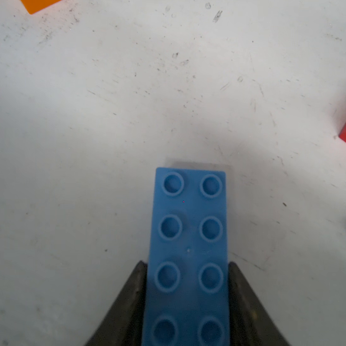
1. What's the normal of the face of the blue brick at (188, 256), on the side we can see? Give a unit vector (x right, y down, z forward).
[0.02, -0.26, -0.96]
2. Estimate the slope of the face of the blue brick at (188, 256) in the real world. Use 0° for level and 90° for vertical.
2 deg.
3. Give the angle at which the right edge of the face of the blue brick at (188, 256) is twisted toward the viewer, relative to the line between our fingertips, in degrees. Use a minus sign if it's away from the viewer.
-4
